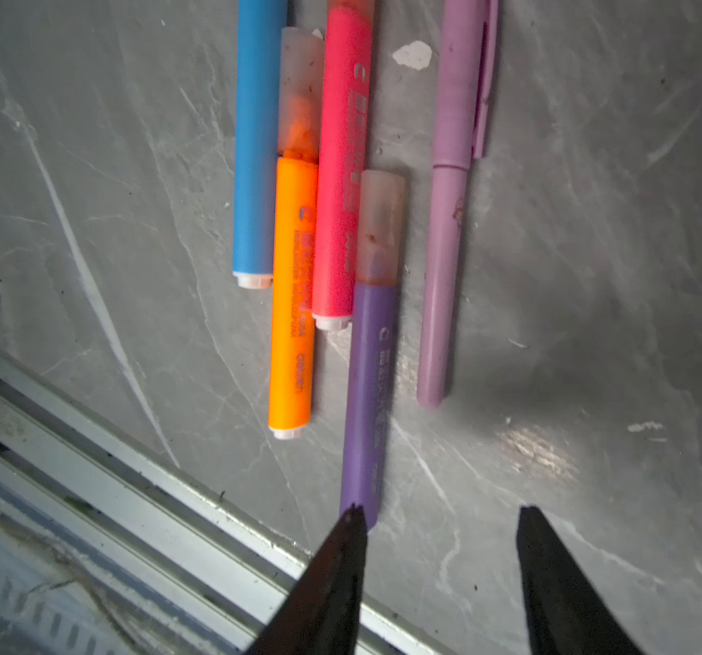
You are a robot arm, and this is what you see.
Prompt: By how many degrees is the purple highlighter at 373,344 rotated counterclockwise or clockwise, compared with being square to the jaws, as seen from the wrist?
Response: clockwise by 7°

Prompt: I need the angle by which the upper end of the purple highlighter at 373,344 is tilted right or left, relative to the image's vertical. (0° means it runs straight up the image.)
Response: right by 5°

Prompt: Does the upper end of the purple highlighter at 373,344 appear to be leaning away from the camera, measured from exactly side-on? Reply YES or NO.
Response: NO

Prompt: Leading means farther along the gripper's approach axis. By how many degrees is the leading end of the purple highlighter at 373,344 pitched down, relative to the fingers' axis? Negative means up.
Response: -74

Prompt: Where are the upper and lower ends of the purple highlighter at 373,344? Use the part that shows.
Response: 388,172 and 358,529

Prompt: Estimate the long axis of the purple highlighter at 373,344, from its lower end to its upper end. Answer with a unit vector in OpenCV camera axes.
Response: x=0.07, y=-0.97, z=-0.23

